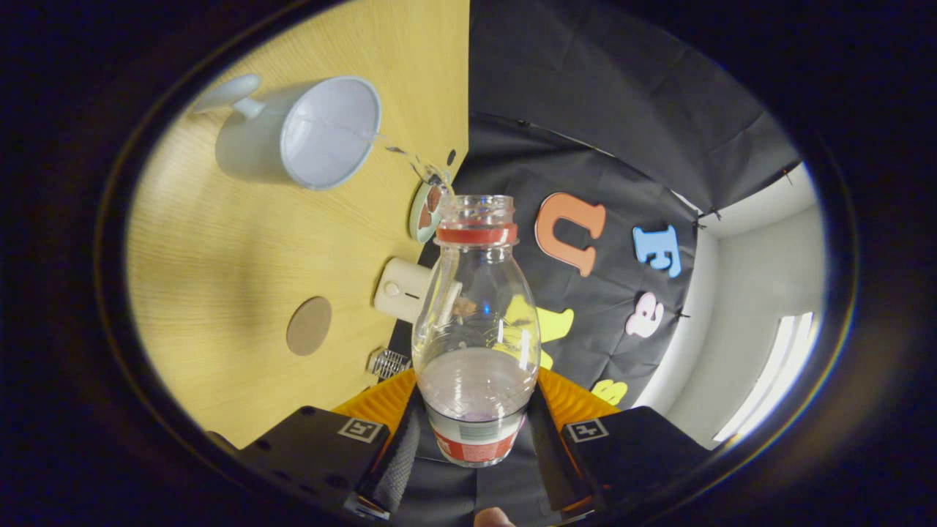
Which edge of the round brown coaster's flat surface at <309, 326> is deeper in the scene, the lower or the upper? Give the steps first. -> Normal (right, down, forward): (0.94, 0.34, -0.08)
Result: Lower
